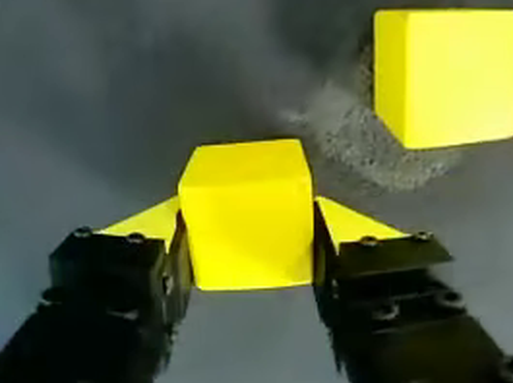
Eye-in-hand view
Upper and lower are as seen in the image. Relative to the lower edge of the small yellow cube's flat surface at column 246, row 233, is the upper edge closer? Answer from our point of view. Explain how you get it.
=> Normal (right, down, forward): [-0.01, 0.43, -0.90]
Result: Yes
